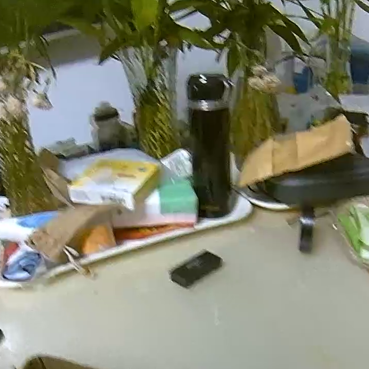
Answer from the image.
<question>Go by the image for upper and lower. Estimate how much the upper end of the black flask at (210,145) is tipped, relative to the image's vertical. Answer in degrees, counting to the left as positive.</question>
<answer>3</answer>
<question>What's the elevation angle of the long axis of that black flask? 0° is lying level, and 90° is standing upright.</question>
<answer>89°</answer>
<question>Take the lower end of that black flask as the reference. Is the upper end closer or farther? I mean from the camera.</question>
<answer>Closer</answer>
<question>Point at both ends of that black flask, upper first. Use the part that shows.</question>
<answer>(205,73) and (213,218)</answer>
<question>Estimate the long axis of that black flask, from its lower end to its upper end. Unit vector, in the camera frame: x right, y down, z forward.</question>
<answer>x=-0.07, y=-0.93, z=-0.37</answer>
